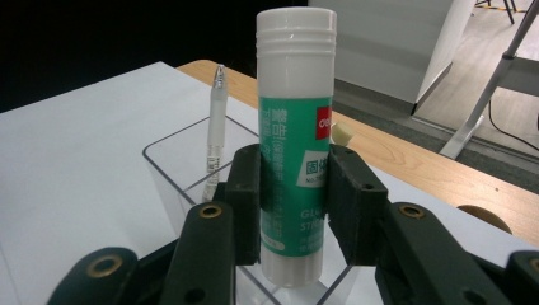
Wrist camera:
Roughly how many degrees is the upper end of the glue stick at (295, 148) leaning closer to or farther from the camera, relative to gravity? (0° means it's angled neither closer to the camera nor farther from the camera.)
farther from the camera by 26 deg
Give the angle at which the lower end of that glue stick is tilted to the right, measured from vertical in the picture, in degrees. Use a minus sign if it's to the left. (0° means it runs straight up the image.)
-1
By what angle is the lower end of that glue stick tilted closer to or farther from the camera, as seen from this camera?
farther from the camera by 17 deg
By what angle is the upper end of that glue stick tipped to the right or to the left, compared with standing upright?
to the left by 4 deg
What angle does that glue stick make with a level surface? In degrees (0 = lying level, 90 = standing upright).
64 deg
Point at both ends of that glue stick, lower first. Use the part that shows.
(292, 287) and (296, 7)
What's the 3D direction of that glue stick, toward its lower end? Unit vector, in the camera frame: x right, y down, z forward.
[0.01, 0.97, 0.25]
